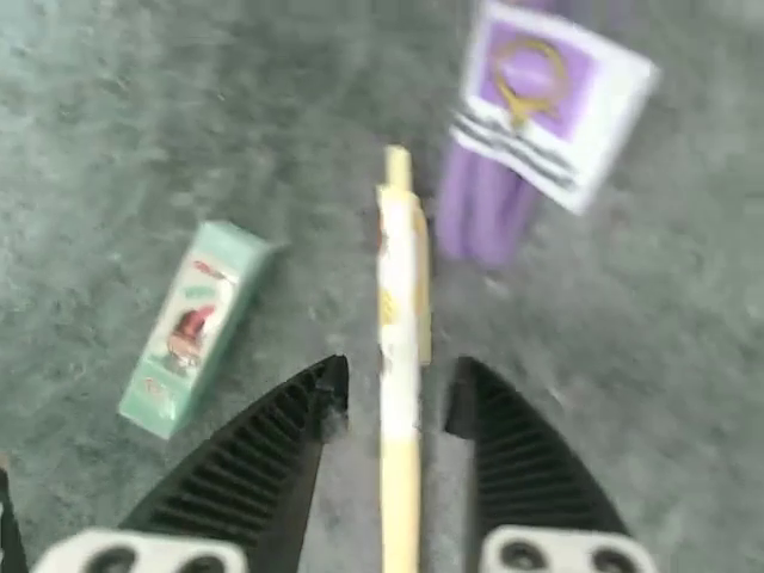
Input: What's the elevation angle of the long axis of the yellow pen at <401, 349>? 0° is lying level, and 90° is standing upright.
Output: 1°
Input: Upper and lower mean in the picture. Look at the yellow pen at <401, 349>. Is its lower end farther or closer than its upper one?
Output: farther
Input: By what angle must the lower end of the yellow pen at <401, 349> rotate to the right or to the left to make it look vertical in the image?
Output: 0°
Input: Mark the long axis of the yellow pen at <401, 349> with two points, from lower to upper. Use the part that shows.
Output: <400, 572> and <402, 146>
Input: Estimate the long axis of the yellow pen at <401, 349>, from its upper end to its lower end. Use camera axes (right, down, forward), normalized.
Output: (0.00, 0.99, 0.11)
